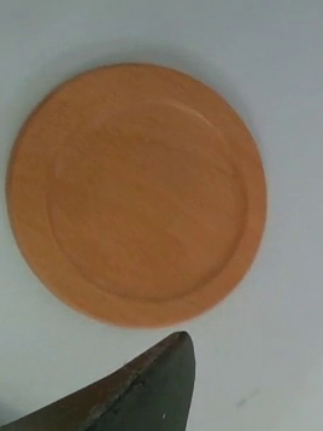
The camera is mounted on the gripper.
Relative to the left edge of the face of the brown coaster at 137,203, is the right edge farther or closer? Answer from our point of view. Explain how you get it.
Normal (right, down, forward): [0.33, 0.05, -0.94]
Result: farther
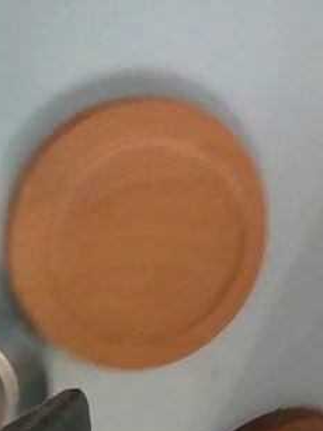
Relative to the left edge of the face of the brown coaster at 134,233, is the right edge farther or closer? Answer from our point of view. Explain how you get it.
Normal (right, down, forward): [0.42, 0.23, -0.88]
Result: farther
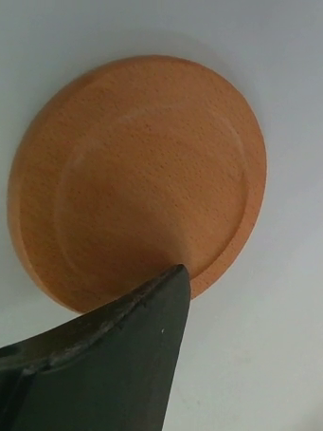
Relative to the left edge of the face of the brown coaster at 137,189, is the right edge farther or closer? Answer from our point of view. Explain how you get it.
Normal (right, down, forward): [0.46, 0.34, -0.82]
Result: farther
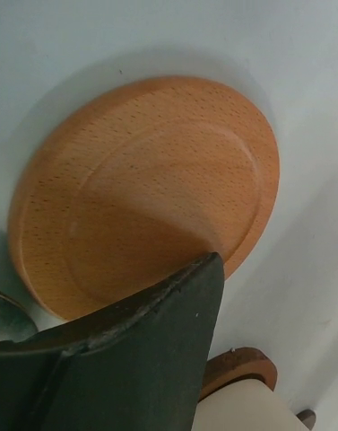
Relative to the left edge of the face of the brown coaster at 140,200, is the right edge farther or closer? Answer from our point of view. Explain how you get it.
Normal (right, down, forward): [0.49, 0.49, -0.72]
Result: farther
